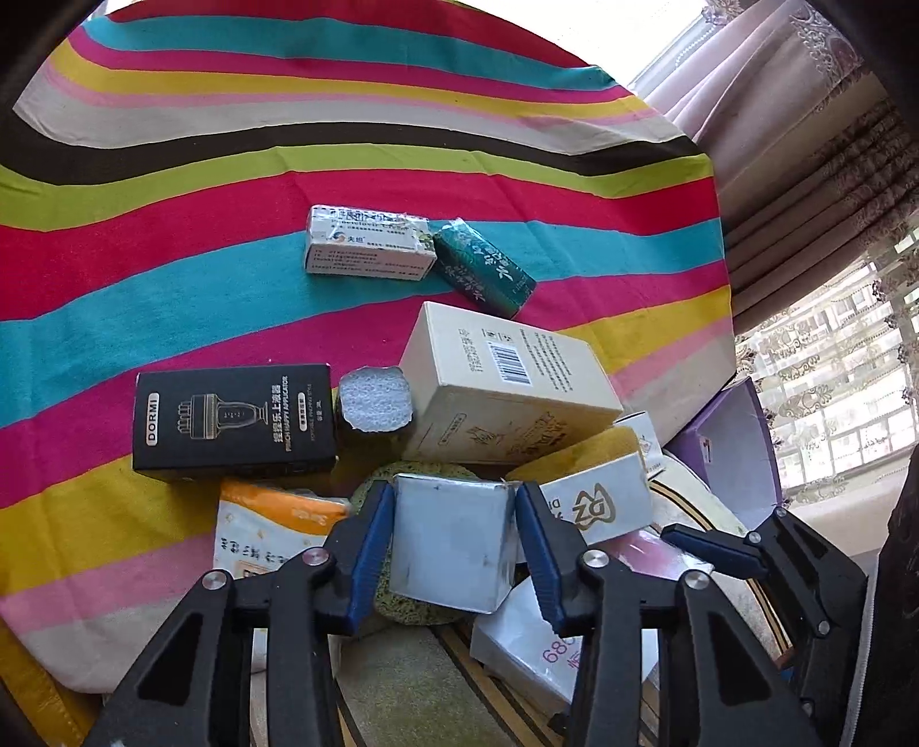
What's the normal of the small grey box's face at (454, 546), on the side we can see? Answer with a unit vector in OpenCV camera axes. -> [-0.20, -0.24, -0.95]
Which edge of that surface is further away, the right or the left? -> The left edge
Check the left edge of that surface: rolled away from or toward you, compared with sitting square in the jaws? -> Away from me
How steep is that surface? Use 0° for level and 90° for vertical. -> 38 deg
